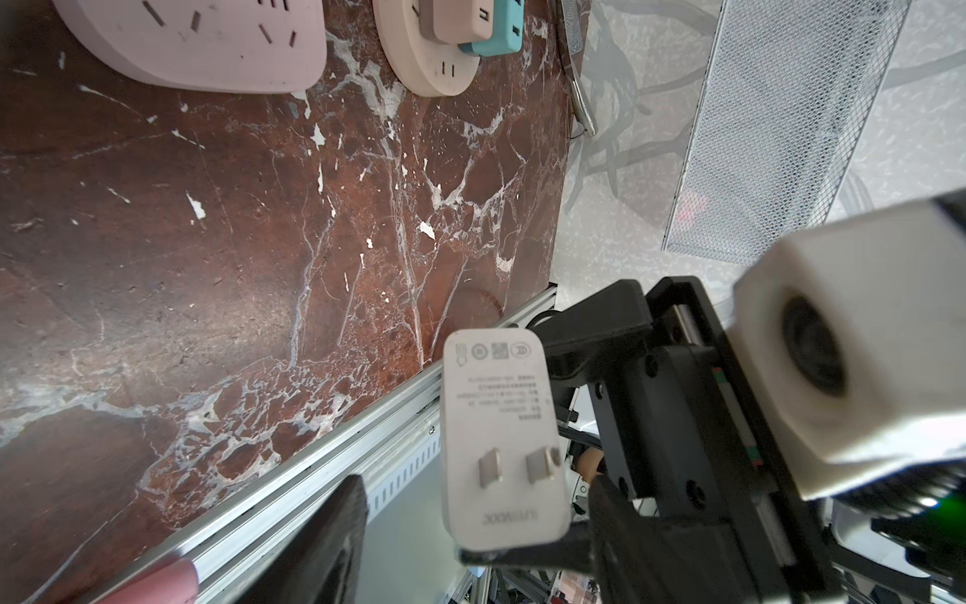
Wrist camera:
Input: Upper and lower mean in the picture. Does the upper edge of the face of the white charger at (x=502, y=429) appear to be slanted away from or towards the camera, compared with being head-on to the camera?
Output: Away.
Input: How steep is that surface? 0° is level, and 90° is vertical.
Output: 68°.
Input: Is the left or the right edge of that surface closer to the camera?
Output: Left.
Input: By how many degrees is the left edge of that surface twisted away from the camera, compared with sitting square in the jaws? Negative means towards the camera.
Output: -6
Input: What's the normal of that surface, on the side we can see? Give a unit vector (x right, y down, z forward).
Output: x=0.12, y=-0.50, z=-0.86
